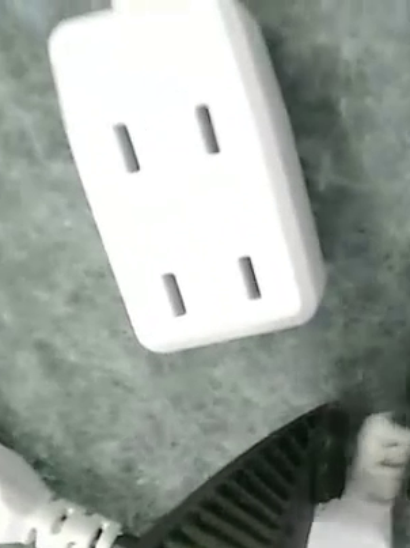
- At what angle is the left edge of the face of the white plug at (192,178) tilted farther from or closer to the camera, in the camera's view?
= 21° farther.
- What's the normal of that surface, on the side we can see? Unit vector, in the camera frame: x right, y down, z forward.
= [-0.34, 0.21, -0.92]
